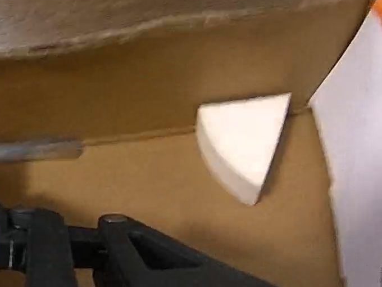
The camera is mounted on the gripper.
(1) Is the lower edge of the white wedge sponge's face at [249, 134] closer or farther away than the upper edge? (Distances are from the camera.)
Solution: closer
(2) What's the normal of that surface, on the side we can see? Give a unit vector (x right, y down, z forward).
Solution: [0.01, -0.39, -0.92]
